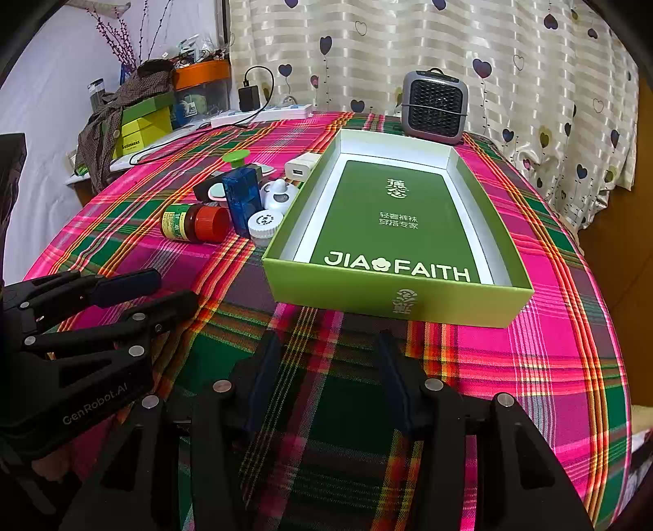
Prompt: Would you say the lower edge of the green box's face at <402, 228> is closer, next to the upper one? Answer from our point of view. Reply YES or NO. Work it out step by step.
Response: Normal (right, down, forward): x=-0.02, y=-0.70, z=-0.71
Result: YES

